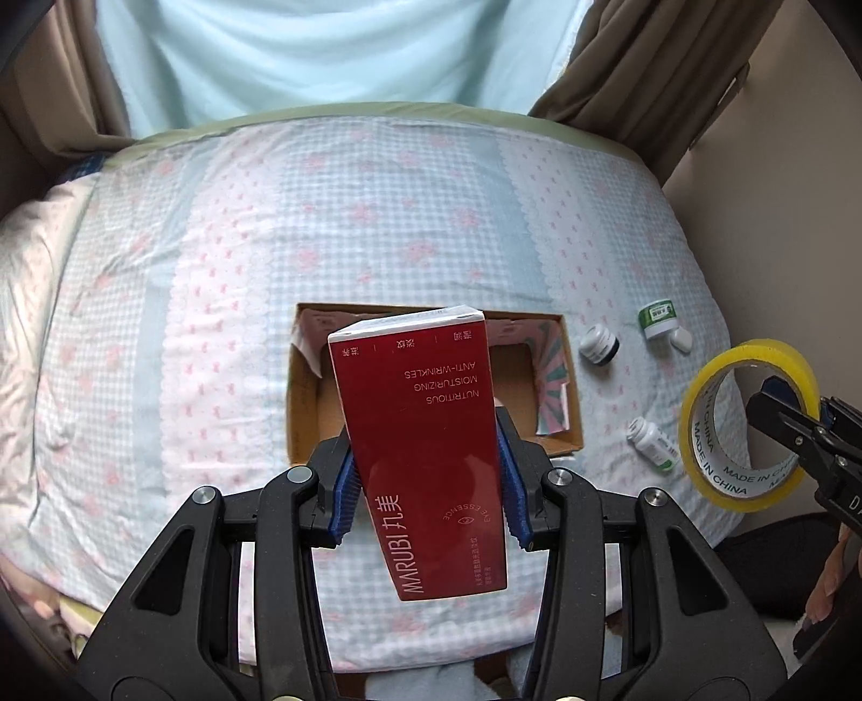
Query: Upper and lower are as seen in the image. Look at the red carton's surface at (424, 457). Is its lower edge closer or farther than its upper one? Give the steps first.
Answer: Normal (right, down, forward): x=0.02, y=0.18, z=-0.98
Result: Farther.
